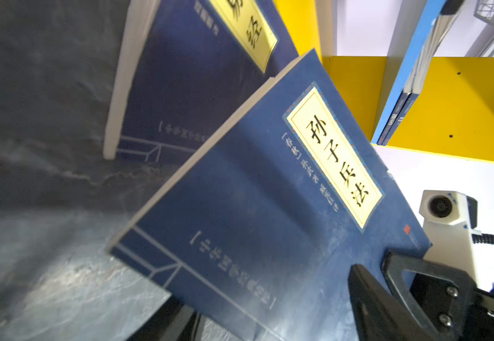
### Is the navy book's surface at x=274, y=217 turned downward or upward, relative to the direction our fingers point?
Up

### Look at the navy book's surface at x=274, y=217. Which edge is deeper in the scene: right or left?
Right

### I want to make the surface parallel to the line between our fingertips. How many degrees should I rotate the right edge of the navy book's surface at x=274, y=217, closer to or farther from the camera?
Turn it 37 degrees closer to the camera

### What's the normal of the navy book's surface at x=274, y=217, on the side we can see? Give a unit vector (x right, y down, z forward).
[0.49, 0.01, -0.87]

